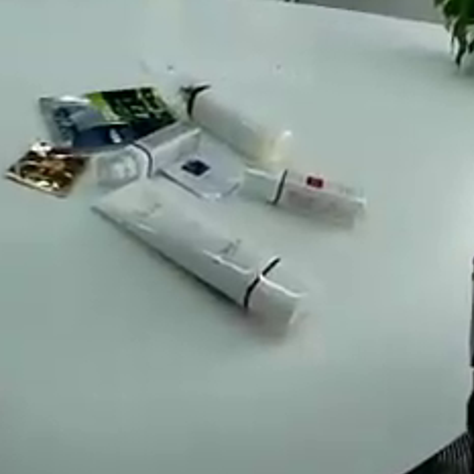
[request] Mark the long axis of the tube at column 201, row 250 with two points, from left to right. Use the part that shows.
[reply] column 107, row 186 and column 300, row 308
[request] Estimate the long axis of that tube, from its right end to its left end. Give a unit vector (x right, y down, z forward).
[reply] x=-0.77, y=-0.45, z=0.45
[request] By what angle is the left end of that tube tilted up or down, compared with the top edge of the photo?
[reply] 32 deg up
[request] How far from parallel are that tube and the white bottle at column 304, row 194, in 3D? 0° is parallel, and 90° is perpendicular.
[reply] 26 deg
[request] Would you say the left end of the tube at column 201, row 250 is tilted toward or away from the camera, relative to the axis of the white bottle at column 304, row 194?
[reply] away from the camera
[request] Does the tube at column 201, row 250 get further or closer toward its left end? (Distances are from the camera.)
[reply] further
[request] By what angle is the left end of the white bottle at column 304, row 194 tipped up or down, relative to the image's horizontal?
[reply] 15 deg up
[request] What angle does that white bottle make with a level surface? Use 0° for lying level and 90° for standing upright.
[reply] 0 deg
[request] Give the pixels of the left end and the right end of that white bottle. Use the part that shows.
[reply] column 244, row 177 and column 364, row 210
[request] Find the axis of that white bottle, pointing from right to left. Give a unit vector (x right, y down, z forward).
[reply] x=-0.95, y=-0.31, z=0.06
